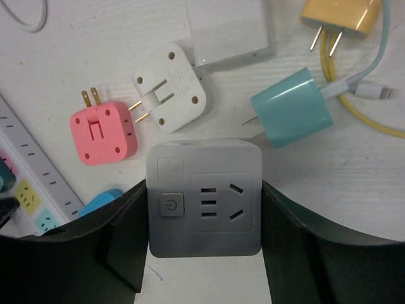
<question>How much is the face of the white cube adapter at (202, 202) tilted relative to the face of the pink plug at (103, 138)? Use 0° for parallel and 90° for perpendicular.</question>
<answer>23°</answer>
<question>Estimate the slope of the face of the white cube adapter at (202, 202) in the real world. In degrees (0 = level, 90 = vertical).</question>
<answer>22°</answer>
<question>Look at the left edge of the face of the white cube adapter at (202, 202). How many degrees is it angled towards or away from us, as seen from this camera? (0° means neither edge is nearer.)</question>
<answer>Away by 1°</answer>
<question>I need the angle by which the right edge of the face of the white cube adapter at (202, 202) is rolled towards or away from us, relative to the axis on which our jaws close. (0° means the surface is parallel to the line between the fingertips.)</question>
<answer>0°</answer>
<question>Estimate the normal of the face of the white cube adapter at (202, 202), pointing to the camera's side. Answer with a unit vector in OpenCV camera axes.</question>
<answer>(-0.01, 0.05, -1.00)</answer>
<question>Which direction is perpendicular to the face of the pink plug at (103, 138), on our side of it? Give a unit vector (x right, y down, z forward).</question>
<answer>(-0.37, 0.19, -0.91)</answer>
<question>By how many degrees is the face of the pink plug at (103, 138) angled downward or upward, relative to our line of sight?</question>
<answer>Down by 12°</answer>
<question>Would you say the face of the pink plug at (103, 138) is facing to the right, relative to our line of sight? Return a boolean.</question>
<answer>False</answer>
